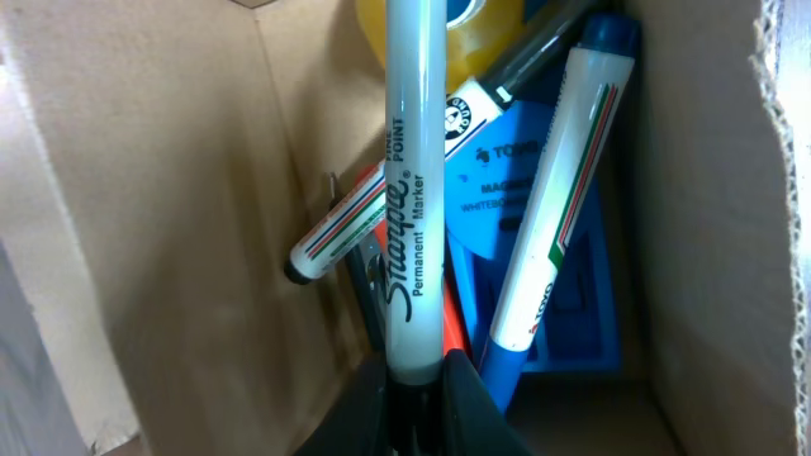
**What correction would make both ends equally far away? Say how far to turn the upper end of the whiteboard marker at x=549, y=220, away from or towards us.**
Turn it away from us by 23 degrees.

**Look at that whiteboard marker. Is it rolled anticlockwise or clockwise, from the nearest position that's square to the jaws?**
Clockwise.

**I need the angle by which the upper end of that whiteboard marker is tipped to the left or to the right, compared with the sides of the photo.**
Right by 18 degrees.

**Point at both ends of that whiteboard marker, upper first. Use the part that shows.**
x=615, y=15 and x=487, y=404

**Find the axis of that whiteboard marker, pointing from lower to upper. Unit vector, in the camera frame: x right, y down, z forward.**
x=0.16, y=-0.90, z=-0.41

